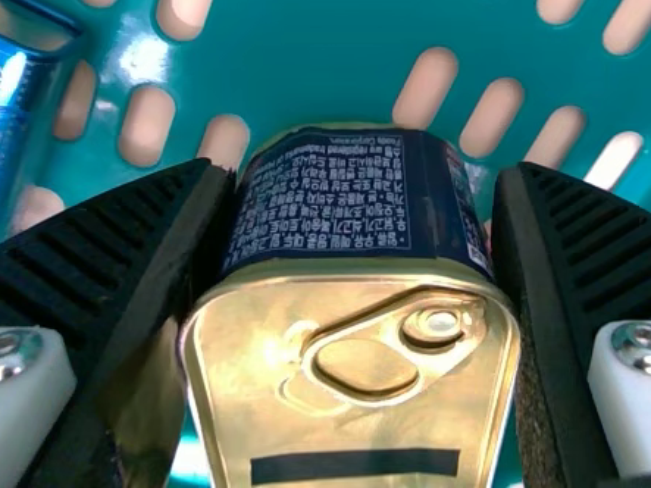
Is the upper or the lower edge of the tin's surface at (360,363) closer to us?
The upper edge.
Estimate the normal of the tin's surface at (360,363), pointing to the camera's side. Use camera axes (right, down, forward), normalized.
(-0.04, 0.57, -0.82)
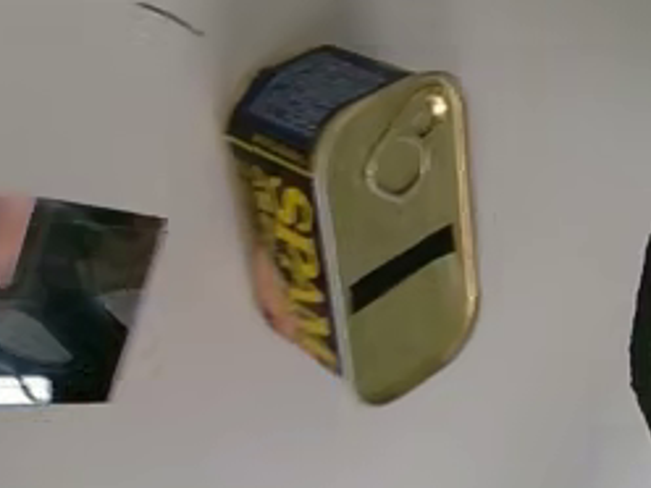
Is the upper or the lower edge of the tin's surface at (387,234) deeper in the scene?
The lower edge.
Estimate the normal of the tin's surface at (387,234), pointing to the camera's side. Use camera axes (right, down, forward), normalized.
(0.60, 0.38, -0.71)
